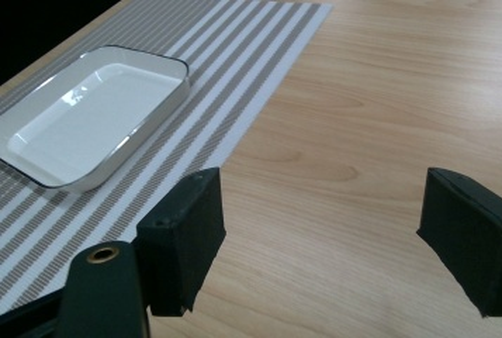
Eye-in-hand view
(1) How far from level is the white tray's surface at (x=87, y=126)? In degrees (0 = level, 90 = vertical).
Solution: 0°
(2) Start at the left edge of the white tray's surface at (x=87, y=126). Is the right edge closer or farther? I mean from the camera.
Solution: Closer
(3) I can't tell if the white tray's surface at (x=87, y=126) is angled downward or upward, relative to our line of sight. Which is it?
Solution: Up
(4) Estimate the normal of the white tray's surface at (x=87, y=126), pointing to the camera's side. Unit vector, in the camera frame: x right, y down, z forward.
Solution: (-0.28, -0.58, -0.77)
